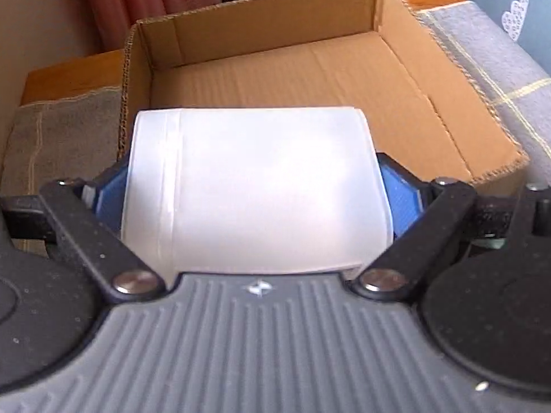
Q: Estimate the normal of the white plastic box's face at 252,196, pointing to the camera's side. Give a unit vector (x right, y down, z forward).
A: x=0.06, y=-0.35, z=-0.94
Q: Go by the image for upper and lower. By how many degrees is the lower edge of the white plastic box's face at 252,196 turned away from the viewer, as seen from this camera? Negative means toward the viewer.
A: -22
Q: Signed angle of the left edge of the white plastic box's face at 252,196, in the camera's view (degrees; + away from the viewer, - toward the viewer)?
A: -1
